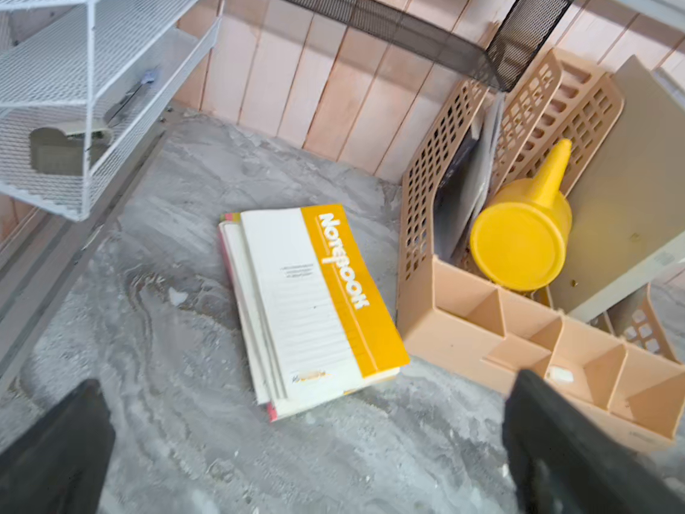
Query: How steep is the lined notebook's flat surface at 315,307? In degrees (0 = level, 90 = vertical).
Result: 2°
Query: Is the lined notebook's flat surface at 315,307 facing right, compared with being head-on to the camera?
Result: yes
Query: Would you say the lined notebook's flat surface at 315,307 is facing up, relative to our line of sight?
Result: yes
